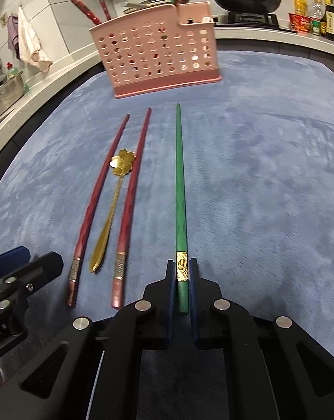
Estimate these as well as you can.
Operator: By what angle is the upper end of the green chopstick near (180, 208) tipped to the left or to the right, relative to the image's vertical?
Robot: Left by 1 deg.
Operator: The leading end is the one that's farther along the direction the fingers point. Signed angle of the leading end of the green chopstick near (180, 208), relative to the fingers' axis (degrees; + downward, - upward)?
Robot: -43
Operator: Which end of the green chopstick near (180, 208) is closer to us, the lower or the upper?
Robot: Lower.
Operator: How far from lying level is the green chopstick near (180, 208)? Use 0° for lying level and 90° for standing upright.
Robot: 1 deg.
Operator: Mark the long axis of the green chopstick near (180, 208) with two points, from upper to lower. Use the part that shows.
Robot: (178, 103) and (183, 314)
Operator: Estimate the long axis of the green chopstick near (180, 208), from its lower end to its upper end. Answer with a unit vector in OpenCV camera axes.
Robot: x=0.02, y=-0.83, z=0.56
